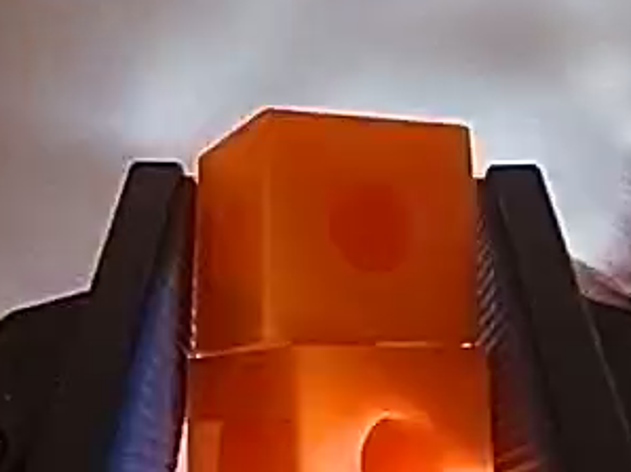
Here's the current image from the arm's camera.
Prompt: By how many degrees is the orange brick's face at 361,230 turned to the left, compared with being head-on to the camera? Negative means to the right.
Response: -17

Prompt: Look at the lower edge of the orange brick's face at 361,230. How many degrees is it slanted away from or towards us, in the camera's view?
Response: towards by 14°

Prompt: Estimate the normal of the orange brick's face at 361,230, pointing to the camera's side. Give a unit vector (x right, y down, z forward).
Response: (0.25, -0.23, -0.94)

